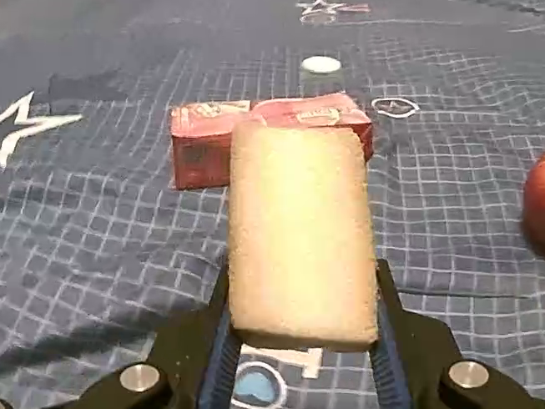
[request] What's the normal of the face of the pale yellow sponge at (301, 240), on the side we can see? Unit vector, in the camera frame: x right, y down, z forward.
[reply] (-0.04, -0.45, -0.89)
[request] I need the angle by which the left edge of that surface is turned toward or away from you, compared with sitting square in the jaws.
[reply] 0°
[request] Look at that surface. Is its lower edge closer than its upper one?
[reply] Yes
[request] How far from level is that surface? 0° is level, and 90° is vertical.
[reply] 24°
